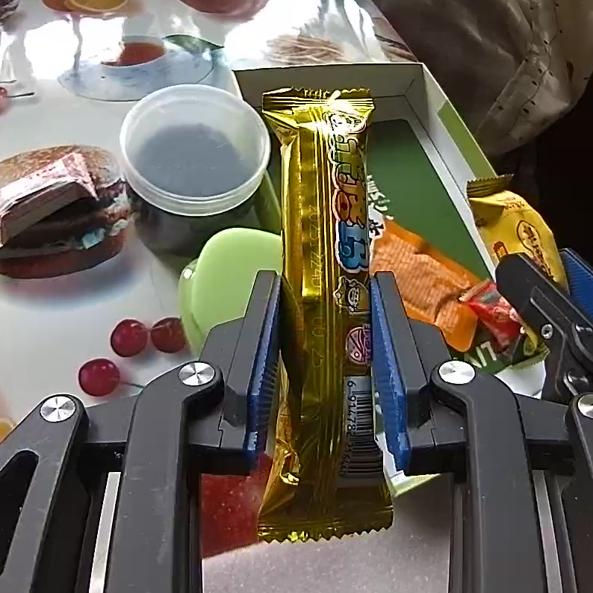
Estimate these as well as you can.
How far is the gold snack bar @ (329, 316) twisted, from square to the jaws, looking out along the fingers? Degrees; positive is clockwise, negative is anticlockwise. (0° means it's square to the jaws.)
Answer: -2
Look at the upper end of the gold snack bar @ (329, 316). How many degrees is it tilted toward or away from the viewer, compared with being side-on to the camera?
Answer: 6 degrees away from the viewer
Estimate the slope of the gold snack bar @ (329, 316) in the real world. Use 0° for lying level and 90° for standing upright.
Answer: 13 degrees
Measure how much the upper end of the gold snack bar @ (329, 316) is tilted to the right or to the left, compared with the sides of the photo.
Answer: 2 degrees to the left
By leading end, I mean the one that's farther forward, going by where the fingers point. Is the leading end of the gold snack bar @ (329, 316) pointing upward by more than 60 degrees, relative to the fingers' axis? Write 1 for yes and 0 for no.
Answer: 0
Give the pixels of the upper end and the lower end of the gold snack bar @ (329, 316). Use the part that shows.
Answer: (321, 86) and (336, 541)
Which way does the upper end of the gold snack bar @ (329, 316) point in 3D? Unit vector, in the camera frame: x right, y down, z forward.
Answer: x=-0.02, y=-0.99, z=0.12
